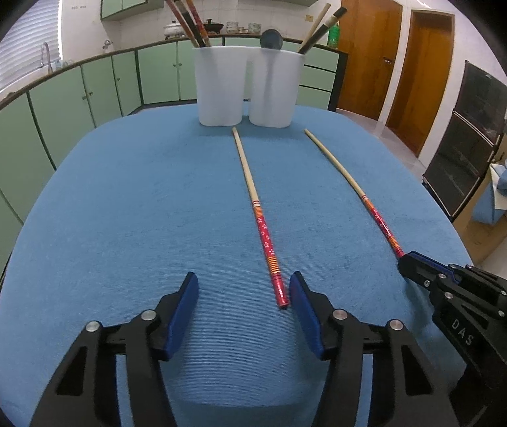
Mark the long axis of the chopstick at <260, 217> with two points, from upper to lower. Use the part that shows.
<233, 127> and <283, 308>

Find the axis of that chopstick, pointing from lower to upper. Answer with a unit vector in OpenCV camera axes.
[-0.19, -0.74, 0.65]

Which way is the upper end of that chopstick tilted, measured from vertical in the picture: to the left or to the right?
To the left.

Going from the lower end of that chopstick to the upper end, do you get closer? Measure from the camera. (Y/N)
N

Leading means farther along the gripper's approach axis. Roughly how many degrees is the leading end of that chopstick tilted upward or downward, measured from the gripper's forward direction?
36° upward.

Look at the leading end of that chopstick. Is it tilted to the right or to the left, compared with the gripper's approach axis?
To the left.

